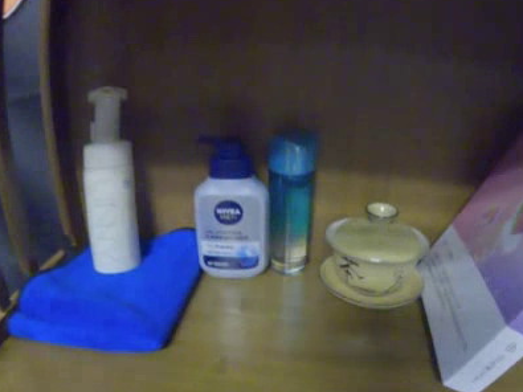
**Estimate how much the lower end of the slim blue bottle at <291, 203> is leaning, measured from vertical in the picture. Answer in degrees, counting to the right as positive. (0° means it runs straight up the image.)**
0

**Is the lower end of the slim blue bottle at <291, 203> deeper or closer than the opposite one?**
Deeper.

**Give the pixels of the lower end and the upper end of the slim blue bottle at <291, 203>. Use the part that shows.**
<291, 274> and <292, 133>

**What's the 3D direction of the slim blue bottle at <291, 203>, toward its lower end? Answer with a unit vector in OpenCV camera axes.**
[0.04, 0.90, 0.43]

